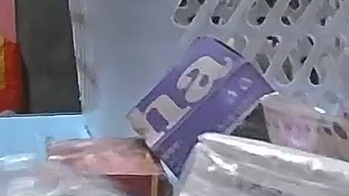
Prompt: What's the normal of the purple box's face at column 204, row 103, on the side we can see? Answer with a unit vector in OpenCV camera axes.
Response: x=-0.48, y=-0.66, z=-0.58

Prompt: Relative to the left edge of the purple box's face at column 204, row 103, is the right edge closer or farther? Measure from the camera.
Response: Closer

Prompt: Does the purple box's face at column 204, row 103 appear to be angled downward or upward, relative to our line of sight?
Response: Up

